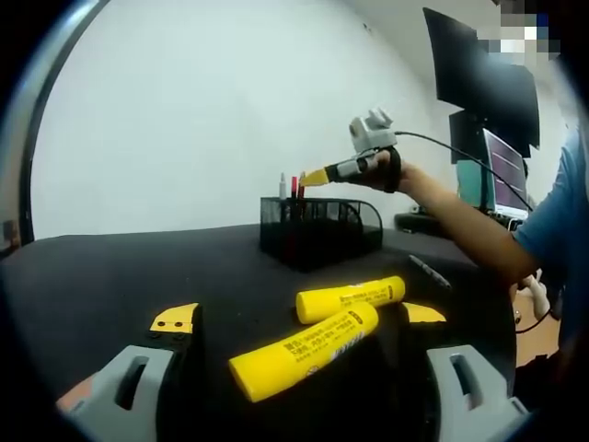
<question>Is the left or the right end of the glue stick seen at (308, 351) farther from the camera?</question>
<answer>the right end</answer>
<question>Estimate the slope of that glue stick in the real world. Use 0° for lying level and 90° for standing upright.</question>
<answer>2 degrees</answer>
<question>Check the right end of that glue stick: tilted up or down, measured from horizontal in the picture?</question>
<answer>up</answer>
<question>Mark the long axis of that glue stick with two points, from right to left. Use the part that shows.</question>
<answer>(374, 308) and (237, 383)</answer>
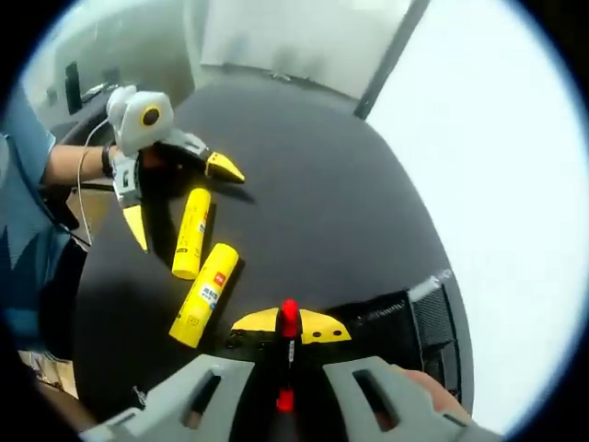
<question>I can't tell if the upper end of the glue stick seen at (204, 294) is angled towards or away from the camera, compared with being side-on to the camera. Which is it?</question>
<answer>away from the camera</answer>
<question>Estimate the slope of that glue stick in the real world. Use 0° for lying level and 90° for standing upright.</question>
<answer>0 degrees</answer>
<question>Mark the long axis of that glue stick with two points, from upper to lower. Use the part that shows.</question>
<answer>(230, 246) and (181, 342)</answer>
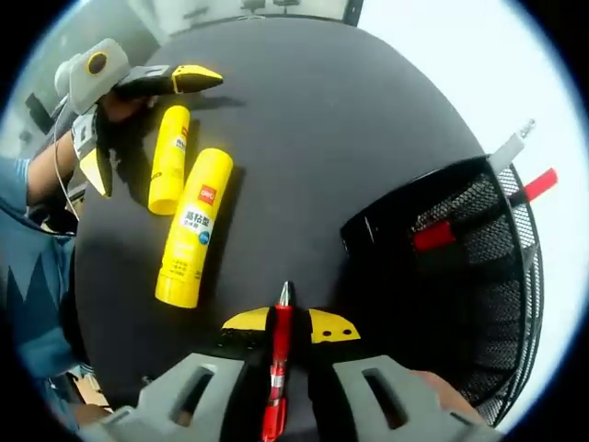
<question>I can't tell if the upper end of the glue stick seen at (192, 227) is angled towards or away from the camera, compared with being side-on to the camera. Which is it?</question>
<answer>away from the camera</answer>
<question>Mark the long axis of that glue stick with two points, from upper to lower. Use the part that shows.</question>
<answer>(219, 150) and (176, 305)</answer>
